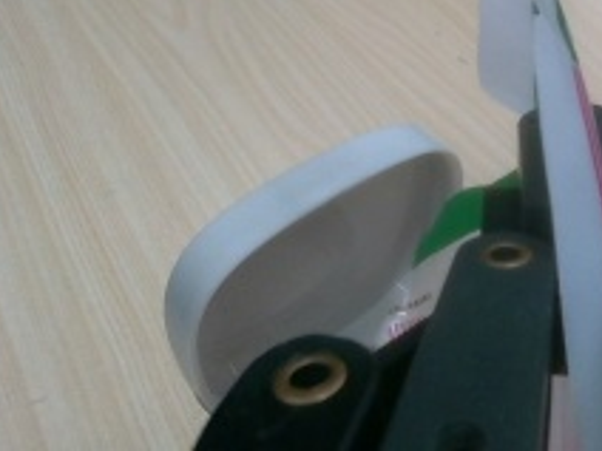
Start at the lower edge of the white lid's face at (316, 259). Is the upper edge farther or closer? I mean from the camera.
Closer
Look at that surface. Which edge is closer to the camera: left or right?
The left edge
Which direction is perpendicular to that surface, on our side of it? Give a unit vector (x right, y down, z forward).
[0.58, 0.70, -0.41]
